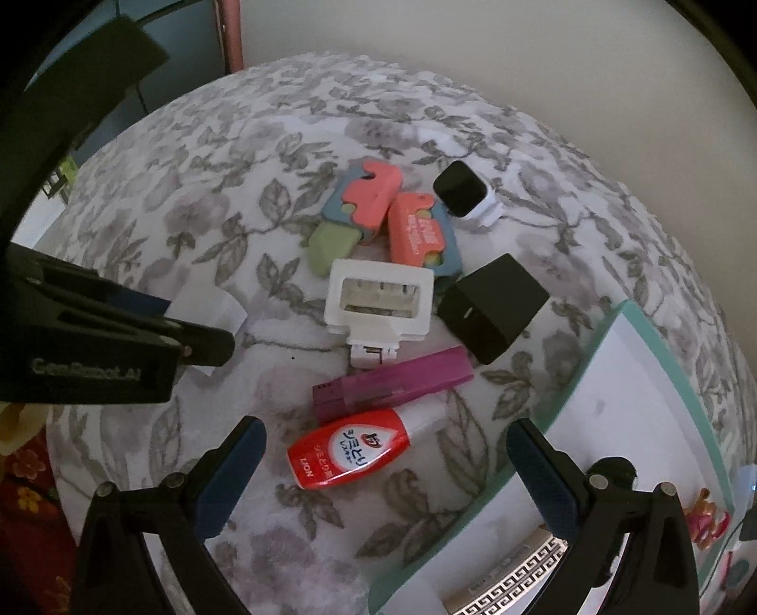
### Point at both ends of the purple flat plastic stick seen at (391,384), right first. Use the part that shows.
(471,361) and (310,405)

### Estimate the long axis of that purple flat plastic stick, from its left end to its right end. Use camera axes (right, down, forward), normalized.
(0.96, -0.22, 0.18)

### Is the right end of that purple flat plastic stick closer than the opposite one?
No.

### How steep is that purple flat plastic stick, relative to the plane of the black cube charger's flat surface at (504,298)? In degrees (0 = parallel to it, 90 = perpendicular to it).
4°.

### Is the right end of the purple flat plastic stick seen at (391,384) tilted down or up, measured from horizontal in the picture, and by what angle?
Up by 15°.

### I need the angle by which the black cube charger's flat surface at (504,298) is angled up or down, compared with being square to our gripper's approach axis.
Up by 42°.

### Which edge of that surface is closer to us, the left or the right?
Left.

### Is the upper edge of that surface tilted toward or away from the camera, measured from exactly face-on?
Away.

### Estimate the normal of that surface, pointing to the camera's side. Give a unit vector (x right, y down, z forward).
(0.11, -0.53, -0.84)

